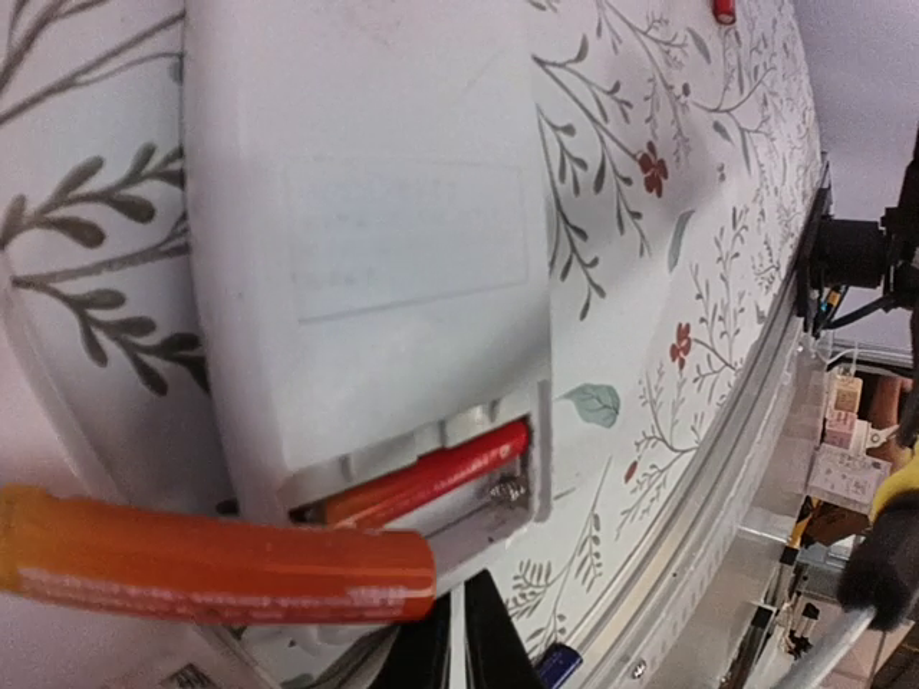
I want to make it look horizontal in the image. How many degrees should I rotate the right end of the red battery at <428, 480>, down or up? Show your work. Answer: Ends: right <534, 430>; left <321, 526>
Result: Turn it down by 24°
